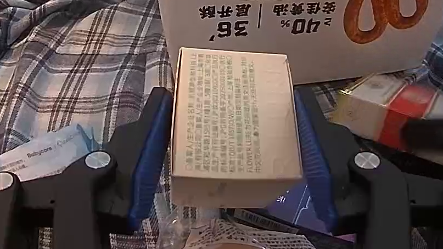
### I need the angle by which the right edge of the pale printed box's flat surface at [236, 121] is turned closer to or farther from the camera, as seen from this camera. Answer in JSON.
{"direction": "farther", "degrees": 4}

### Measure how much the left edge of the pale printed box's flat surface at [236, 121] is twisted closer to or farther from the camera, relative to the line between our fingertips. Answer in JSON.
{"direction": "closer", "degrees": 2}

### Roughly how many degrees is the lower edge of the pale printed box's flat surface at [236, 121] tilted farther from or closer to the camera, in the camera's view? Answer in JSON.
{"direction": "closer", "degrees": 26}

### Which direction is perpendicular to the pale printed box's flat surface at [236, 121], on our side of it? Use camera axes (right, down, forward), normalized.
[0.02, -0.42, -0.91]

